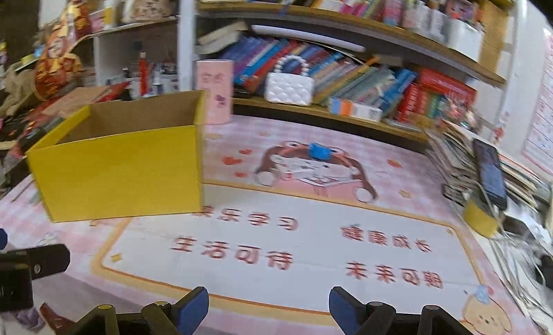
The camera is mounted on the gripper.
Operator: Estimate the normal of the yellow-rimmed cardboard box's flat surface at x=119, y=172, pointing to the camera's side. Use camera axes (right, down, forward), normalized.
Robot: (0.21, 0.49, -0.85)
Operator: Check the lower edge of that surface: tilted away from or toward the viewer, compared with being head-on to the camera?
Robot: away
